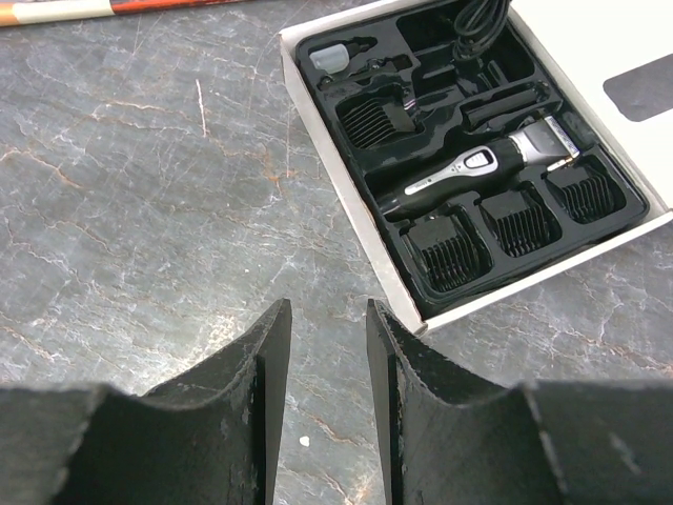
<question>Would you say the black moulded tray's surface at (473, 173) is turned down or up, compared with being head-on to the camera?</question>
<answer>up</answer>
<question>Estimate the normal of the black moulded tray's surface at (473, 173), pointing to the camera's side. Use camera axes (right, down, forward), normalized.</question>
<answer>x=0.05, y=-0.34, z=-0.94</answer>
